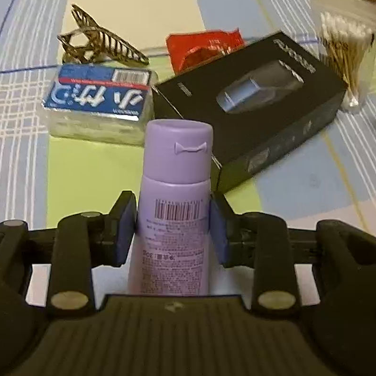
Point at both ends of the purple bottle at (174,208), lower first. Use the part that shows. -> (170,297) and (178,119)
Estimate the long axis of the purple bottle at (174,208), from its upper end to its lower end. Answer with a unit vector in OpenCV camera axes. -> [-0.05, 0.98, 0.20]
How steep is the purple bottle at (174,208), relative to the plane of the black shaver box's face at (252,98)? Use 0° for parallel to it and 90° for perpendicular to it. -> 39 degrees.
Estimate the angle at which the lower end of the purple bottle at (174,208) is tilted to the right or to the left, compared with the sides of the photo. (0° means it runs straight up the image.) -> 3 degrees left.
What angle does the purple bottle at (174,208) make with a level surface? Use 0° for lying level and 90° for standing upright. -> 37 degrees.
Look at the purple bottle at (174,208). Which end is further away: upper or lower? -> Lower.
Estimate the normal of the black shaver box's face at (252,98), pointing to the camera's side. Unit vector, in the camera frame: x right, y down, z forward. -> [0.04, -0.45, -0.89]
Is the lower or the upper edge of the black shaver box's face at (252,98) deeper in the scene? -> Upper.
